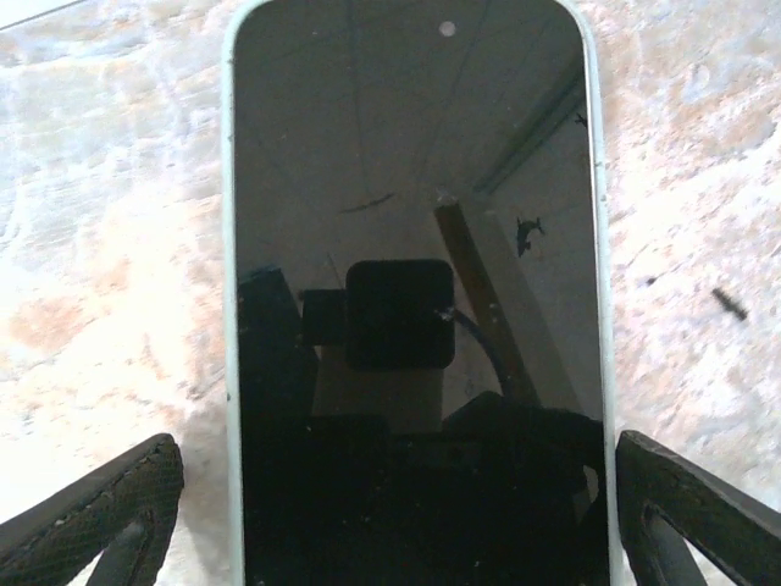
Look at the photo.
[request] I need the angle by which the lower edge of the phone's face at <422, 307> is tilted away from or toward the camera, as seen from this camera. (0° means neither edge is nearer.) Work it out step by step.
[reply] Normal (right, down, forward): x=0.02, y=-0.11, z=-0.99
Result: Toward by 5°.
